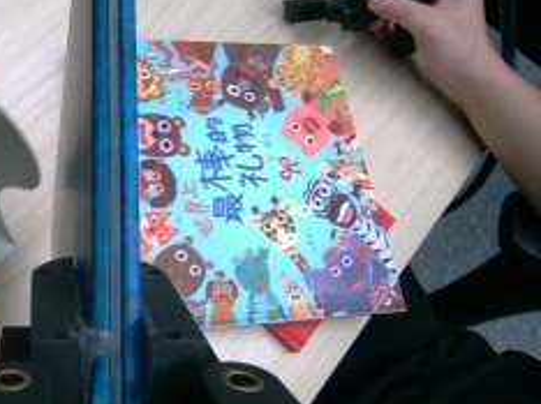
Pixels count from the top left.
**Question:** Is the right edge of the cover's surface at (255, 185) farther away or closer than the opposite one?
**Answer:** farther away

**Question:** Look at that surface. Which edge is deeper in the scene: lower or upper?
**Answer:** the upper edge

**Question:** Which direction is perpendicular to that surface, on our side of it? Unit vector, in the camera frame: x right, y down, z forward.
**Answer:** (0.52, -0.38, -0.77)

